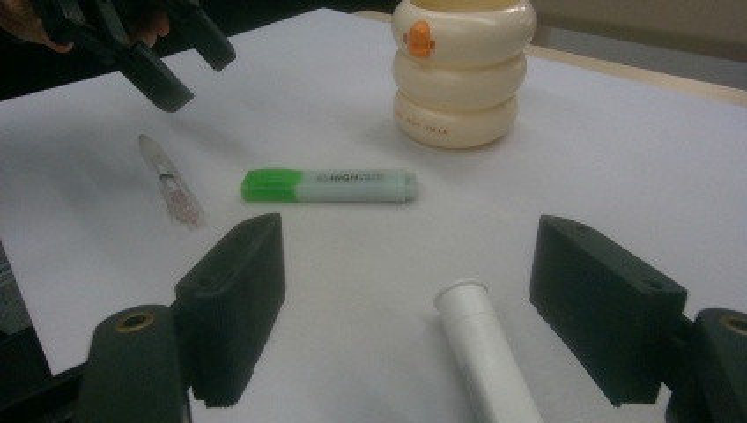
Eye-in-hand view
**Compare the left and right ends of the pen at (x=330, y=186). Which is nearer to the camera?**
the right end

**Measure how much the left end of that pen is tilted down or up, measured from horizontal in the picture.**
2° up

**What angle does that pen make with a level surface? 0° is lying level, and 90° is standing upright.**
0°

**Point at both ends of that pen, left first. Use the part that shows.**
(x=242, y=183) and (x=415, y=189)

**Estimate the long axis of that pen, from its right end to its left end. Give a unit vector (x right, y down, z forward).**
(-0.99, -0.04, 0.11)

